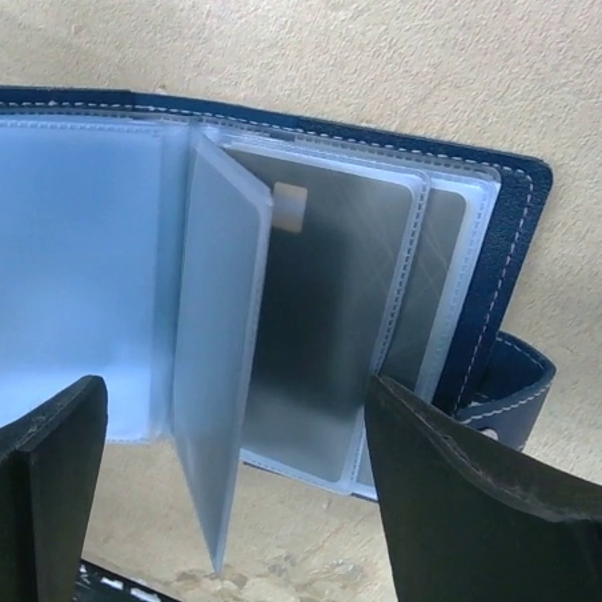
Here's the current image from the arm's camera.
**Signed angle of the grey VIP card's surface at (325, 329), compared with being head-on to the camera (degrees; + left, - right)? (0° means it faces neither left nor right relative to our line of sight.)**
5

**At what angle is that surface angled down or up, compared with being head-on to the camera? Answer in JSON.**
{"direction": "down", "degrees": 23}

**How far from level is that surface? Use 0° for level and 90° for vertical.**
3°.

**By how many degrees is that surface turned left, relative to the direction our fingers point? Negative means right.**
14

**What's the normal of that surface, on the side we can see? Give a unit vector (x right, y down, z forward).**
[-0.12, 0.34, -0.93]

